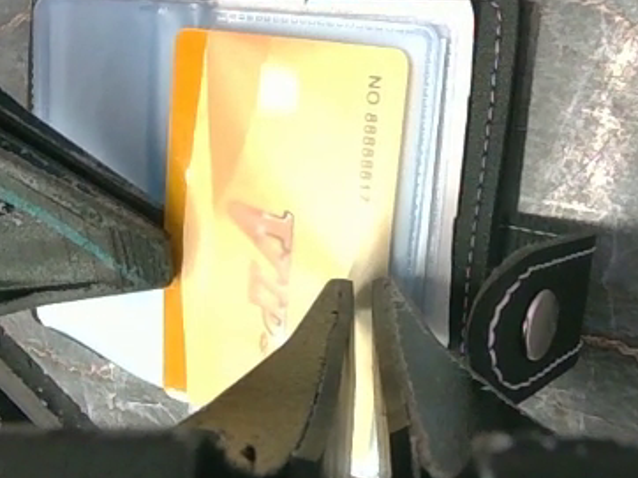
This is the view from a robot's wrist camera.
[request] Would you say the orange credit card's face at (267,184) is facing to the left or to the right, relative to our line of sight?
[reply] To the left.
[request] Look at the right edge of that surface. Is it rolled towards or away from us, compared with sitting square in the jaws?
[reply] Towards us.
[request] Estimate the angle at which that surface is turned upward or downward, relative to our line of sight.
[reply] 7° downward.
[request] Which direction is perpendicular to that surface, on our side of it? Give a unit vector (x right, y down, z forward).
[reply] [-0.61, 0.15, -0.78]
